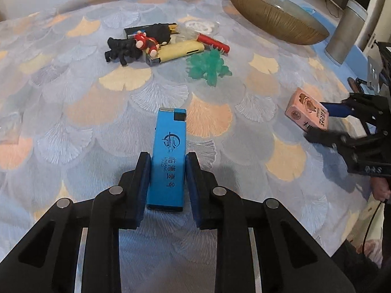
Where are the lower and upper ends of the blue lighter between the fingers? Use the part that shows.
column 165, row 211 and column 172, row 108
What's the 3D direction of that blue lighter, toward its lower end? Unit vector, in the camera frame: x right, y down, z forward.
x=0.02, y=0.91, z=-0.42
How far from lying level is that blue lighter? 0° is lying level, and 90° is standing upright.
1 degree
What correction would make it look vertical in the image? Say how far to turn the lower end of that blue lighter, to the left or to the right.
turn it 4 degrees right
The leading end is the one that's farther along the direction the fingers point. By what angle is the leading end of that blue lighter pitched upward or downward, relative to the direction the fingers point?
39 degrees up
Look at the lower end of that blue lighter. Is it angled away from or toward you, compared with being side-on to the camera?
toward
